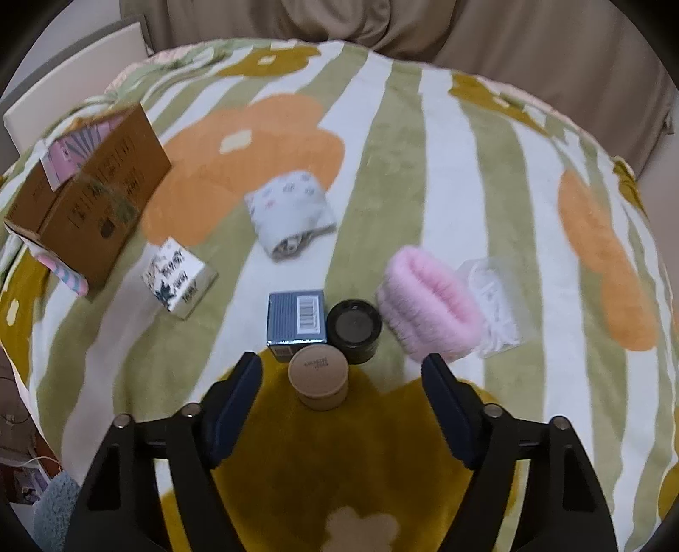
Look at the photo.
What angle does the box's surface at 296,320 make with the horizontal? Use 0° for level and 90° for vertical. 9 degrees
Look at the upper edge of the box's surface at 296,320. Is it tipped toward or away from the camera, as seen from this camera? away
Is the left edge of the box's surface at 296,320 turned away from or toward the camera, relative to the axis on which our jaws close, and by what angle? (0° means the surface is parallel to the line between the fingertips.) 1 degree toward
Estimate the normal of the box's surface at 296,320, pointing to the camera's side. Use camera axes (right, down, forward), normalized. (0.02, -0.58, -0.81)
